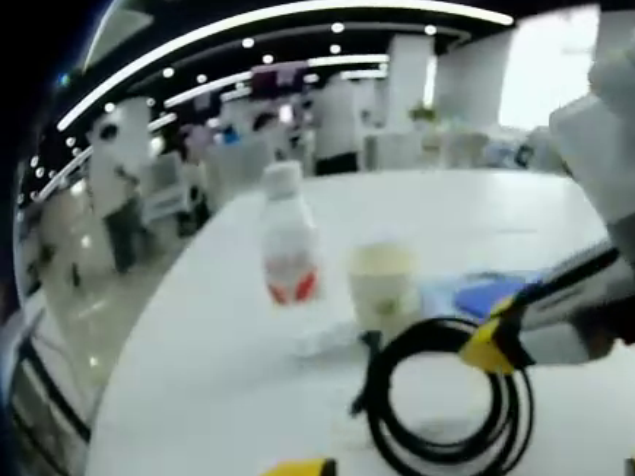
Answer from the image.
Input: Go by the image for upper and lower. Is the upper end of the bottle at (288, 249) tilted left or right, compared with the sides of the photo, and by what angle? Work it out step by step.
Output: Ends: upper (281, 162); lower (305, 335)
Result: 8° left
